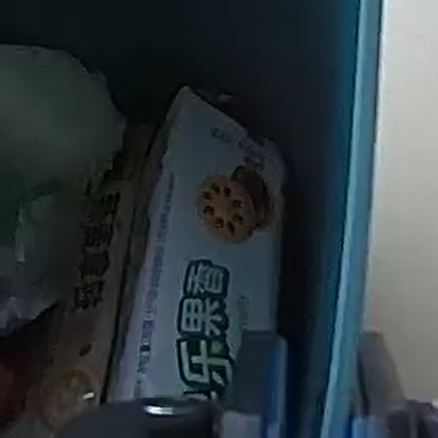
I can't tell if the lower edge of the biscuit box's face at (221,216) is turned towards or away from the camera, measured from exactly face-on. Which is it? Towards
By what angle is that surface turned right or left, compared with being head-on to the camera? 7 degrees right
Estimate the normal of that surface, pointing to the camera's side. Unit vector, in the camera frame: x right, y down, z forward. x=0.11, y=-0.19, z=-0.98
